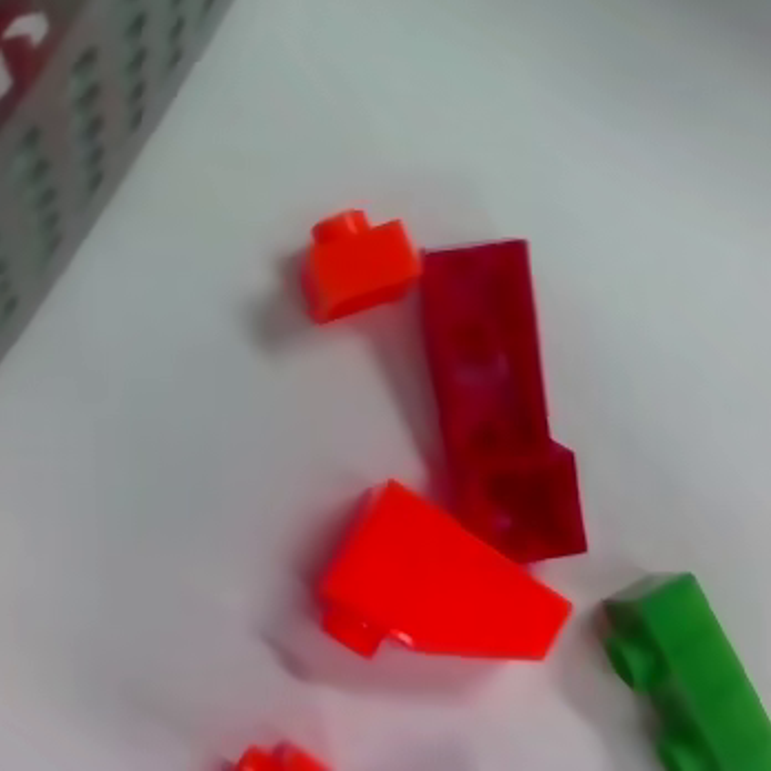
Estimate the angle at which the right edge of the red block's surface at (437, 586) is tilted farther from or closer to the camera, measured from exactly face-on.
farther by 13°
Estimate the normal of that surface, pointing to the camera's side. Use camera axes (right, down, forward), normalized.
[0.19, -0.19, -0.96]
